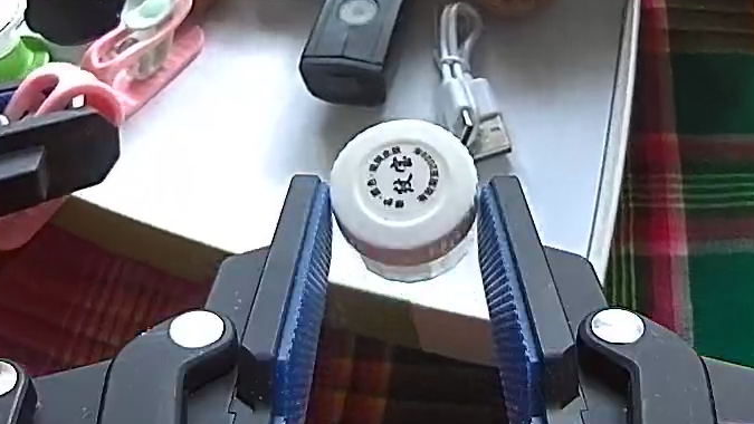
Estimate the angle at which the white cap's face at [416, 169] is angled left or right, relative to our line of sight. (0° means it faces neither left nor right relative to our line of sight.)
6° left
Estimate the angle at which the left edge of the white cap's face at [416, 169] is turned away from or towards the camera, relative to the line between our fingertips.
7° away
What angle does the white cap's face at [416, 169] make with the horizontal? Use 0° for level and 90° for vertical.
5°
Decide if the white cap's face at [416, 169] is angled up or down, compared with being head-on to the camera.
up
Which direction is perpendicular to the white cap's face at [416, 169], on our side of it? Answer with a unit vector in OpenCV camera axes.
x=-0.14, y=-0.42, z=-0.90
